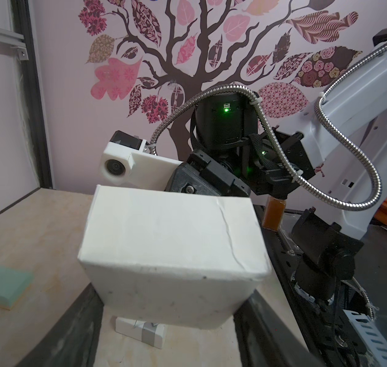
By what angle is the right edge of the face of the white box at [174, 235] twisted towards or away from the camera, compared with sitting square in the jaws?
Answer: Away by 1°
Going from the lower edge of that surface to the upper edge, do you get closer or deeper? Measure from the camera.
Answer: Deeper
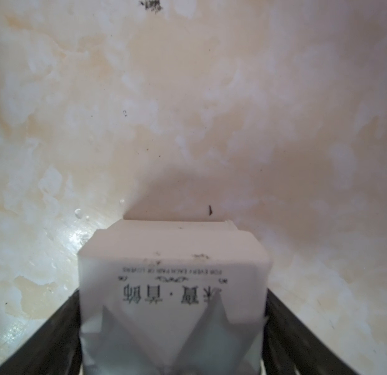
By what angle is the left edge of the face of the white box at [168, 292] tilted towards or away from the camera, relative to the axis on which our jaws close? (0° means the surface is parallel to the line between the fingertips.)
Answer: Away by 2°
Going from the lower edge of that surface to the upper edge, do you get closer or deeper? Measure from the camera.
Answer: Closer
